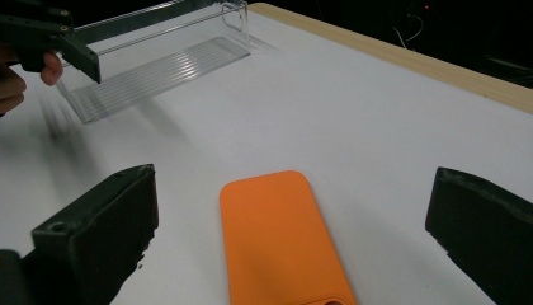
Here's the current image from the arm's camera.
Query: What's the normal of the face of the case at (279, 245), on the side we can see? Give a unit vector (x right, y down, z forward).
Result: [-0.07, -0.71, -0.70]
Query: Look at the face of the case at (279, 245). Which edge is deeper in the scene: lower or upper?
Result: upper
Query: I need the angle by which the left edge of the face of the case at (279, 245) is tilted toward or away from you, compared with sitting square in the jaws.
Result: 5° away
